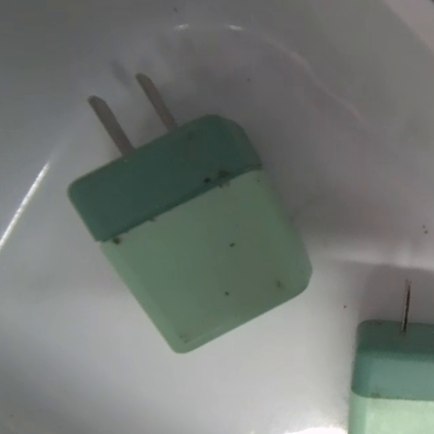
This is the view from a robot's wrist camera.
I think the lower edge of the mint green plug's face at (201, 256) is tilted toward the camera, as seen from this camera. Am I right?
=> No
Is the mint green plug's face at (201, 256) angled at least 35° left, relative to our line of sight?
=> No
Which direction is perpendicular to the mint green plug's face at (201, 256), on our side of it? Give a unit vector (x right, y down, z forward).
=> x=-0.25, y=0.07, z=-0.97
